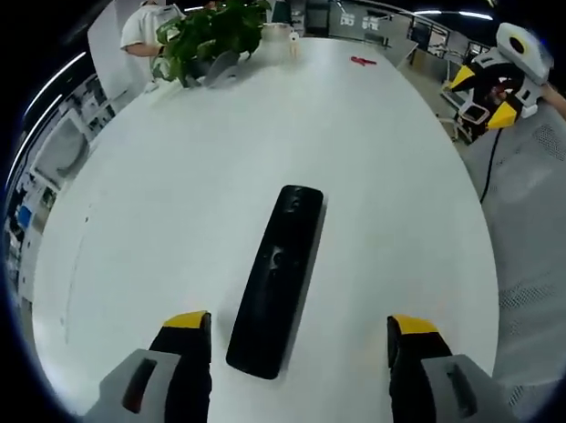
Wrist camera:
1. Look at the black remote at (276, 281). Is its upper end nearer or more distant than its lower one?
more distant
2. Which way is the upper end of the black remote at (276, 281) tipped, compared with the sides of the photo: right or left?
right
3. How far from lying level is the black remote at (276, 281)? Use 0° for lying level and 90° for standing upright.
2°
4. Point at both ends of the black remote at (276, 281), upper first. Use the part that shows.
(303, 186) and (250, 374)
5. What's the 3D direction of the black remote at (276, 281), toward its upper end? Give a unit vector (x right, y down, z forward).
(0.28, -0.84, 0.46)
